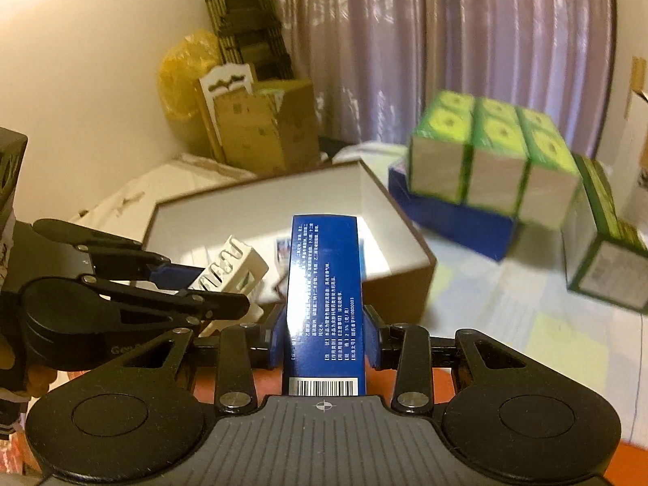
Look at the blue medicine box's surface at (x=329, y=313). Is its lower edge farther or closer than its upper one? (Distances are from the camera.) closer
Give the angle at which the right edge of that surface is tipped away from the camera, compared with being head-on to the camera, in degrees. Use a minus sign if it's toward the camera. 2
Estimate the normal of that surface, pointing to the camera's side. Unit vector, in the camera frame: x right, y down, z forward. (0.01, -0.56, -0.83)
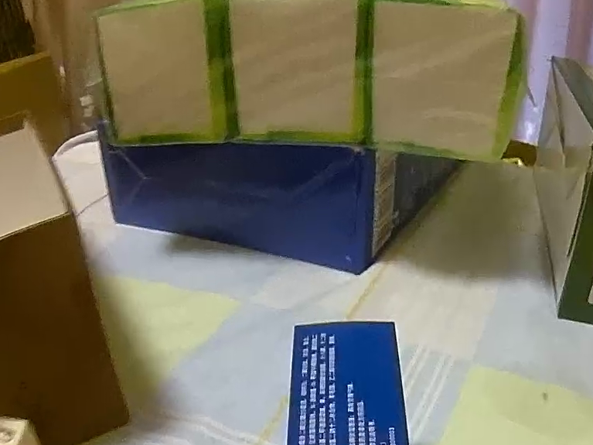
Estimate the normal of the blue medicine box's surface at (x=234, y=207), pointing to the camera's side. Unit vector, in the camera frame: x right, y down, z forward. (-0.48, 0.49, -0.72)
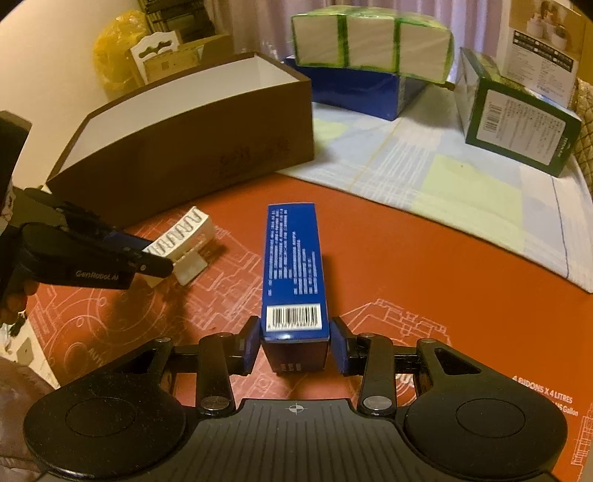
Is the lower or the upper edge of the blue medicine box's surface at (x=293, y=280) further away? upper
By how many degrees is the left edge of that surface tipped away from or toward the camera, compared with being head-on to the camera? 2° away
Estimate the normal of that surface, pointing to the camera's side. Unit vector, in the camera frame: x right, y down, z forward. (-0.02, -0.70, -0.71)
